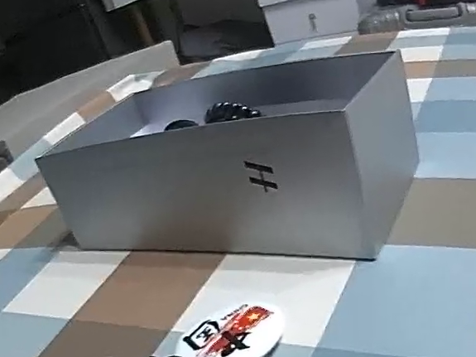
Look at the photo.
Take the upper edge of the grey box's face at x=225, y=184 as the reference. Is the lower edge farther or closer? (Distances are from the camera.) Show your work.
Normal (right, down, forward): x=-0.46, y=0.47, z=-0.76
Result: Farther
